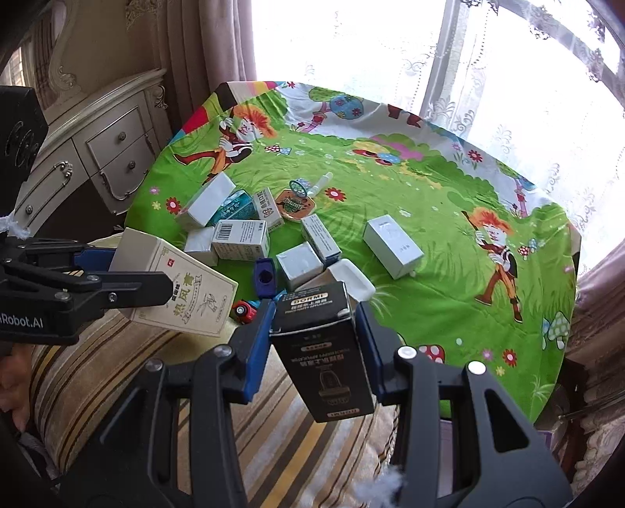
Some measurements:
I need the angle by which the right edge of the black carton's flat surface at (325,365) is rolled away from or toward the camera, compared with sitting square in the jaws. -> 1° away
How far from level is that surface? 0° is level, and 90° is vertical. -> 54°
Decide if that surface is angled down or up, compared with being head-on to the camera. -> down
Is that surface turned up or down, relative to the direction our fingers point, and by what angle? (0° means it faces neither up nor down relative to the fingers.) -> 1° down
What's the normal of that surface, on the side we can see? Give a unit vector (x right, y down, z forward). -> [0.01, 0.33, -0.95]
